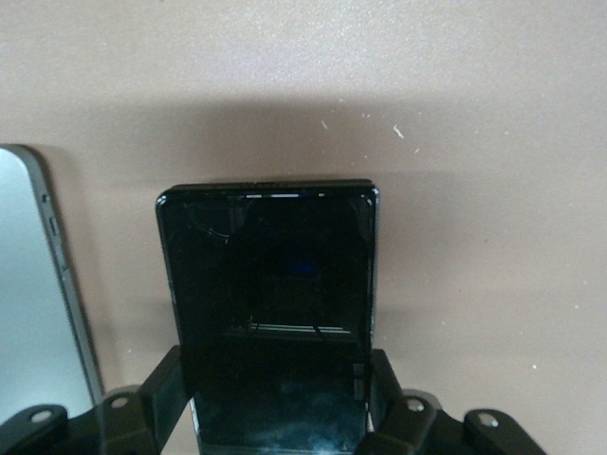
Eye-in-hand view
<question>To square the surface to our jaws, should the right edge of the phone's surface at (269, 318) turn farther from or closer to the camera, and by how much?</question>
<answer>turn it 4 degrees farther from the camera</answer>
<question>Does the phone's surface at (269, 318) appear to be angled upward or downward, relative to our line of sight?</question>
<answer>down</answer>
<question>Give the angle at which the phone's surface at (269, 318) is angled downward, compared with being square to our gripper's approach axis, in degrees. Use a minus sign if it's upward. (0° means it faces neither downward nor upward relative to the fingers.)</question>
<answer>11</answer>
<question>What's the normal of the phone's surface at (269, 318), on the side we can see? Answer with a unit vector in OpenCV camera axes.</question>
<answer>(-0.06, 0.30, -0.95)</answer>
